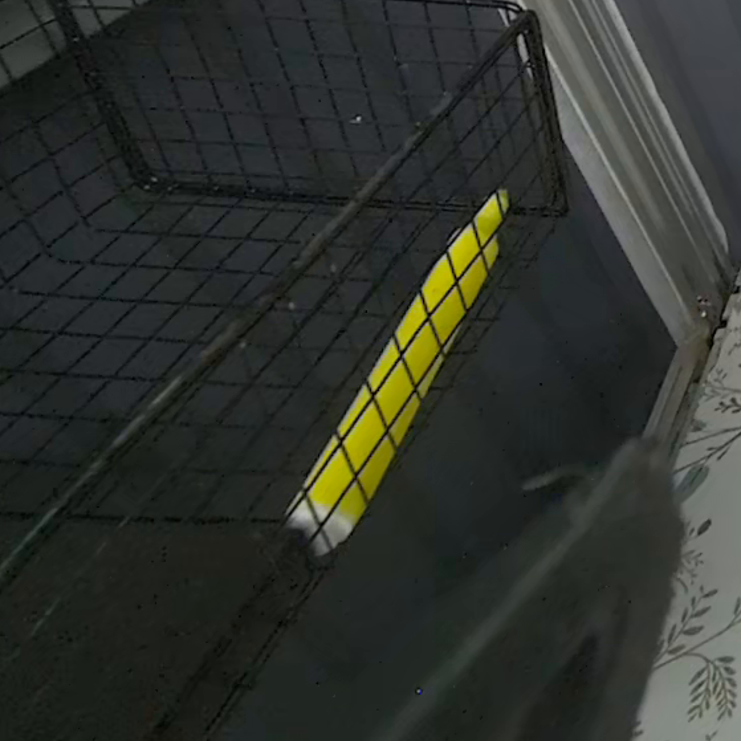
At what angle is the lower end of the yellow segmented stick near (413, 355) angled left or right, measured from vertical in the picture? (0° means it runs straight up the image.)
29° left
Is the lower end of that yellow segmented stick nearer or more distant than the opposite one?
nearer
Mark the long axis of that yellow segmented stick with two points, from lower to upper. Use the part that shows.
(305, 553) and (503, 190)
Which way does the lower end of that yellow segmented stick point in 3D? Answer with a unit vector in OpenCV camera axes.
[-0.33, 0.75, -0.57]
